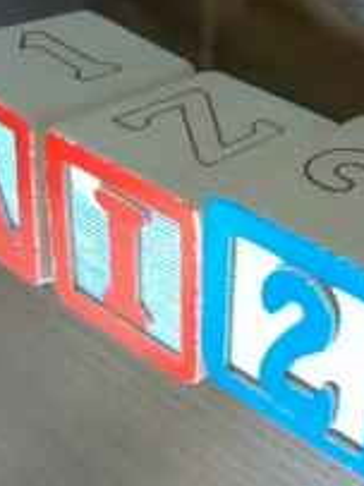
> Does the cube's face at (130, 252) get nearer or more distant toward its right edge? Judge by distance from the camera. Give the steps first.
Normal (right, down, forward): (-0.73, 0.40, -0.55)
Result: nearer
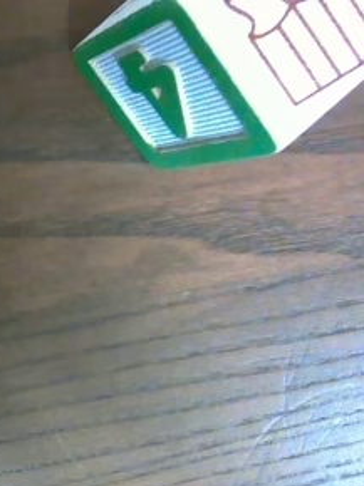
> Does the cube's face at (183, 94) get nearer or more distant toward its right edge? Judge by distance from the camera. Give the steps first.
Normal (right, down, forward): (-0.64, 0.64, -0.42)
Result: nearer
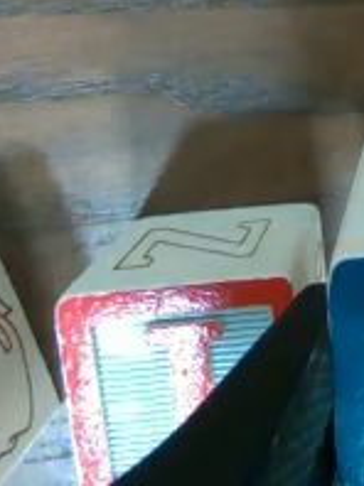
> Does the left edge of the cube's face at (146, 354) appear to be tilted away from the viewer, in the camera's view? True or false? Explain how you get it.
Normal (right, down, forward): (-0.24, 0.33, -0.91)
Result: true
